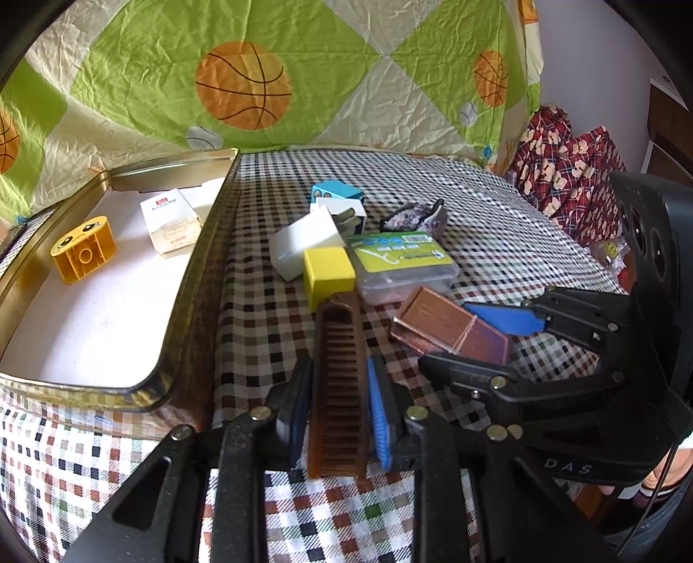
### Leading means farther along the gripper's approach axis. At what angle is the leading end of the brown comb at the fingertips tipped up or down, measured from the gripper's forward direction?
up by 33 deg

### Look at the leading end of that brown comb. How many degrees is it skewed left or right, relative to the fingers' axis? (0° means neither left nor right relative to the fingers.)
right by 1 deg

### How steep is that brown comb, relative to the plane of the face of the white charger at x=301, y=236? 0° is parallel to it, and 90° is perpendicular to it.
5 deg

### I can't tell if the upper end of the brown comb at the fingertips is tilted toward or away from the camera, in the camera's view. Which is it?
away

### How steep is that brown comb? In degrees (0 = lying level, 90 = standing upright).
4 deg

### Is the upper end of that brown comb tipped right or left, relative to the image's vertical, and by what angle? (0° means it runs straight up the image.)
0 deg

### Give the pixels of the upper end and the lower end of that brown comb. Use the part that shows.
x=340, y=291 and x=340, y=480

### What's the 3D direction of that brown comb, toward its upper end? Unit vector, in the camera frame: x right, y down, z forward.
[-0.02, -0.71, 0.70]

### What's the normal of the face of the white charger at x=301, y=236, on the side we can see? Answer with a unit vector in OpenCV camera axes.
[-0.39, -0.58, -0.72]

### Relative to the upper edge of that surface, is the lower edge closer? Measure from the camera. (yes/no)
yes

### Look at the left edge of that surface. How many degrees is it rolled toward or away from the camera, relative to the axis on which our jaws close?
away by 25 deg

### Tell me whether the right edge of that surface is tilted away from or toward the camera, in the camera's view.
toward

